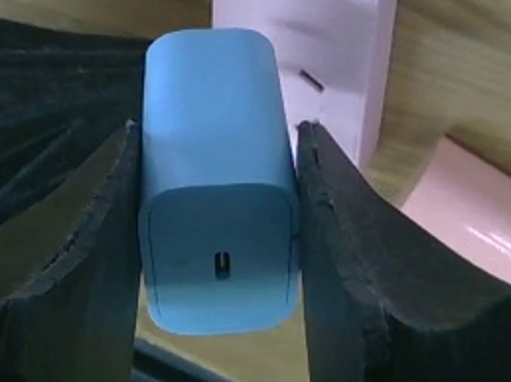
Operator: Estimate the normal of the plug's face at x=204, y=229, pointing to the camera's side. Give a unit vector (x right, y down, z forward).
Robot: [0.04, 0.63, -0.78]
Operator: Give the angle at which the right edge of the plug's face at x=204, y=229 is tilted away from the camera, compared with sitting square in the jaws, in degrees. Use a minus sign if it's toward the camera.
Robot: 2
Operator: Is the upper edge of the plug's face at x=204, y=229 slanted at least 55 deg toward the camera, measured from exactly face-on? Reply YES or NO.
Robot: NO
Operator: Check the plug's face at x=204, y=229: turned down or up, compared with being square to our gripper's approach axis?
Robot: up
